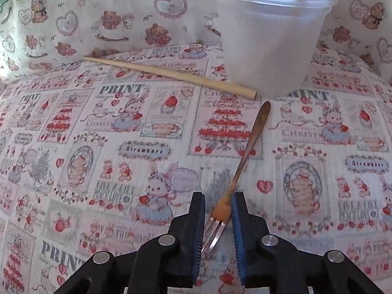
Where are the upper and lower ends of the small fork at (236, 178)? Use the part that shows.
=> (268, 101) and (201, 253)
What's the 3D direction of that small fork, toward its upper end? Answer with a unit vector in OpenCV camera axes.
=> [0.45, -0.78, 0.43]
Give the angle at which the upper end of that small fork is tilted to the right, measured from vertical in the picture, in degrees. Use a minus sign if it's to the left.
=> 24
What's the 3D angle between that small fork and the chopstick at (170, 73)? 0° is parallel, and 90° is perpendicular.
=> 90 degrees
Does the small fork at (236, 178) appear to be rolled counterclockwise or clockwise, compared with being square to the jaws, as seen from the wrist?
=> Clockwise
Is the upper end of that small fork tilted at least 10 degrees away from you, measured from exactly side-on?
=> Yes
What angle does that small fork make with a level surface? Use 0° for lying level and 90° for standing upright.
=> 2 degrees
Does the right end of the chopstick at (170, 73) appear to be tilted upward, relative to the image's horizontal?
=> No
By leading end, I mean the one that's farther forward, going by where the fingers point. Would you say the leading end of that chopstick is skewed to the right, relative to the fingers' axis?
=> No
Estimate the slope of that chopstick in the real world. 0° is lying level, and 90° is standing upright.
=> 0 degrees
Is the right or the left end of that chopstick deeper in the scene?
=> The left end
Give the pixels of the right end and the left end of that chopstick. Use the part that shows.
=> (256, 96) and (83, 58)
